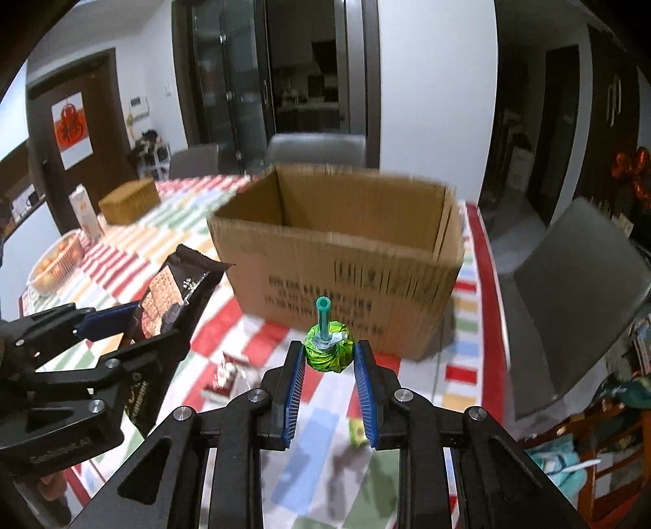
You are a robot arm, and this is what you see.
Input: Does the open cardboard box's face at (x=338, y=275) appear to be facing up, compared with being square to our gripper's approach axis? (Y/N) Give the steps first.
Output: Normal (right, down, forward): [-0.36, 0.64, -0.68]
Fingers: [0.01, -0.19, 0.98]
Result: N
